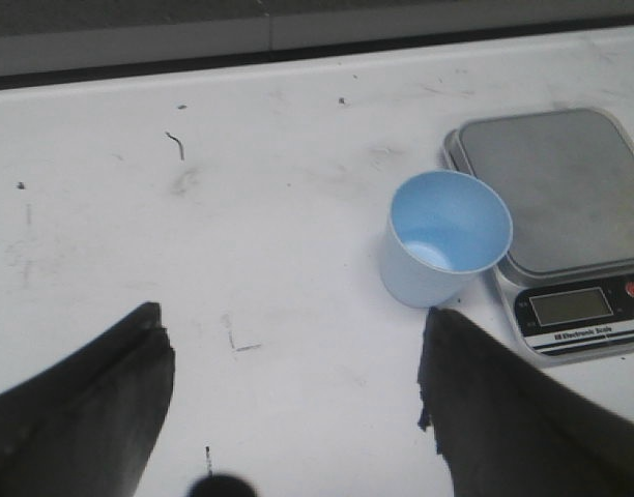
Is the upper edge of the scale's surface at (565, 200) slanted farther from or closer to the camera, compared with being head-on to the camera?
farther from the camera
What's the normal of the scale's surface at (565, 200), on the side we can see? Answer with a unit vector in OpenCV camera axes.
(0.06, -0.45, -0.89)
